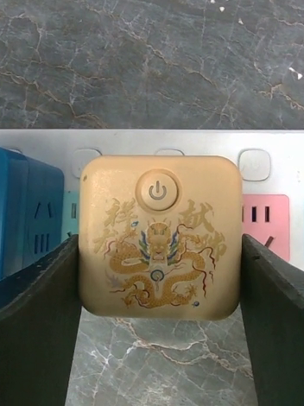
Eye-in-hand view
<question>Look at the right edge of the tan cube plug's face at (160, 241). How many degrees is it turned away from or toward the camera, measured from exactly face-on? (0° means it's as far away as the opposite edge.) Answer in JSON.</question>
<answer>{"direction": "toward", "degrees": 2}</answer>
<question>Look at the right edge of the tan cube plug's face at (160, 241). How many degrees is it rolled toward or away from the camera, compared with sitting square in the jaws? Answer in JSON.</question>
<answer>{"direction": "toward", "degrees": 1}</answer>
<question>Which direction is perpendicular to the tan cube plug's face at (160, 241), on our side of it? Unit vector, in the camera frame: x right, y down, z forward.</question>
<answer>(-0.05, -0.06, -1.00)</answer>
